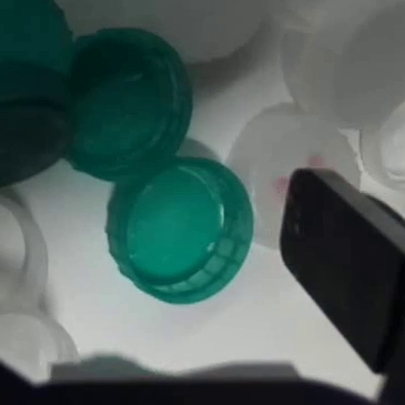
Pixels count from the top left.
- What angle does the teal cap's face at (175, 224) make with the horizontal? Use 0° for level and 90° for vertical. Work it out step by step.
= Normal (right, down, forward): (0.51, 0.32, -0.80)
Up: (0.58, 0.21, -0.79)
Result: 7 degrees
